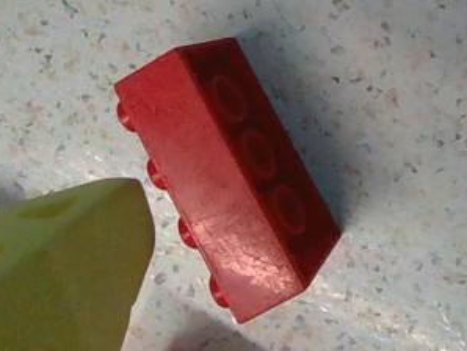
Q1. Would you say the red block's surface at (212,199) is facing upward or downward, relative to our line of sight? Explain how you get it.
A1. Normal (right, down, forward): [-0.40, 0.28, -0.88]
Result: downward

